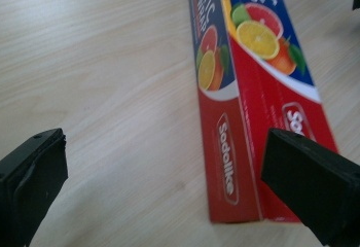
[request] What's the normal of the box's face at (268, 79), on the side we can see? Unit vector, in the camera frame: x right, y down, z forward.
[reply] [0.26, -0.41, -0.88]
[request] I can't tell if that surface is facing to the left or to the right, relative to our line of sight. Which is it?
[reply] right
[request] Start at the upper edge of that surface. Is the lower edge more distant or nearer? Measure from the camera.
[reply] nearer
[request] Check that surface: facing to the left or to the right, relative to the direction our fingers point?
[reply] right
